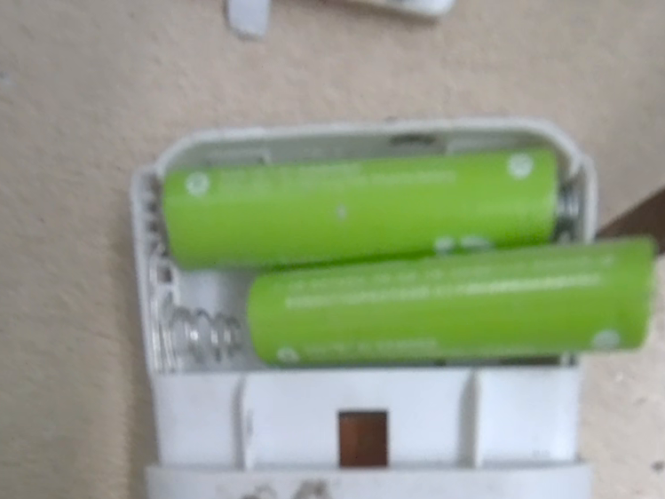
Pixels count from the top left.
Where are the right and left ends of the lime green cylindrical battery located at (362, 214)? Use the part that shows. (559, 200) and (166, 229)
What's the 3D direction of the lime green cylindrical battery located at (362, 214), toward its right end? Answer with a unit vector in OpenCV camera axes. (0.99, -0.07, -0.08)
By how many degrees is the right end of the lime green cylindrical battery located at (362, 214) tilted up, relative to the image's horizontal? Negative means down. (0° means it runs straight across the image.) 4
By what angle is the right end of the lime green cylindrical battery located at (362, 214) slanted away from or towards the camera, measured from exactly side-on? towards by 2 degrees
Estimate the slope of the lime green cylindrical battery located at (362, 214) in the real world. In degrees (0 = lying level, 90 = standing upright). 1 degree
